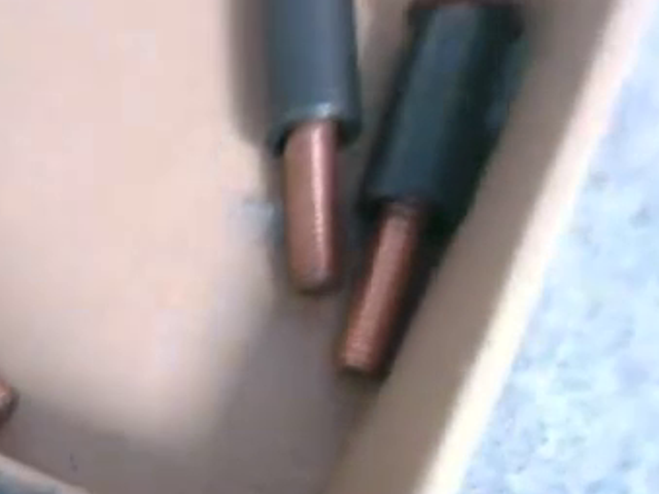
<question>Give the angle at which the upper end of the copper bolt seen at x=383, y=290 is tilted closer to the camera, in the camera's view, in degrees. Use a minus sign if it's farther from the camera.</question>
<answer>-9</answer>
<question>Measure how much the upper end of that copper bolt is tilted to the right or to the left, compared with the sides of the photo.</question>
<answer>To the right by 16 degrees.</answer>
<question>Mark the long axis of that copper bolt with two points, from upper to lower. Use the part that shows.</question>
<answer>x=408, y=203 and x=359, y=373</answer>
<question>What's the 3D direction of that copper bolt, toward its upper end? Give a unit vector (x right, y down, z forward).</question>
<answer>x=0.24, y=-0.95, z=0.19</answer>
